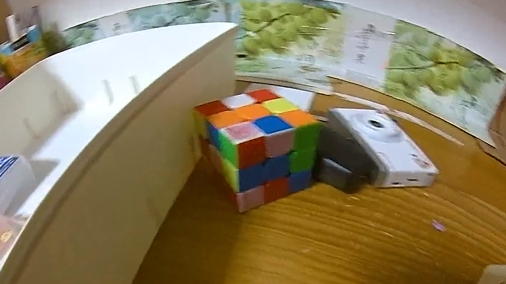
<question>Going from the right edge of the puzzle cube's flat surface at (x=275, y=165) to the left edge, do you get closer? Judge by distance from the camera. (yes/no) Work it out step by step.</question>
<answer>Normal (right, down, forward): (0.50, 0.47, -0.73)
Result: yes</answer>
